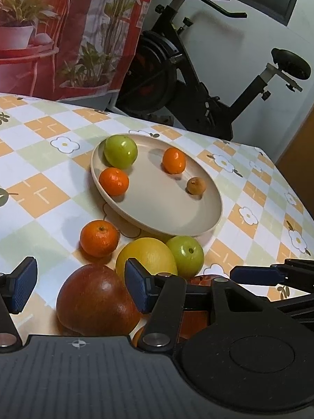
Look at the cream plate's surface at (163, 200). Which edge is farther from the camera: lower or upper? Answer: The upper edge.
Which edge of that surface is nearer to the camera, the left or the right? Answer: The left edge.
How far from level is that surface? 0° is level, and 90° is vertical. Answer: 1 degree.
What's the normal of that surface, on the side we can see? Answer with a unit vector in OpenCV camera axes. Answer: [0.41, -0.63, -0.66]
